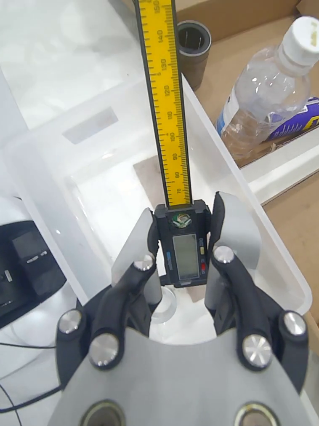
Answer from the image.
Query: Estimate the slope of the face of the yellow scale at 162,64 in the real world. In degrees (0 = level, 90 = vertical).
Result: 35 degrees
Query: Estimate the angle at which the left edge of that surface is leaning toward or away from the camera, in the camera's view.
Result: away by 1 degree
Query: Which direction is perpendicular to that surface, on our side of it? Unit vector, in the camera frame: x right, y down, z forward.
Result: x=-0.02, y=0.51, z=-0.86
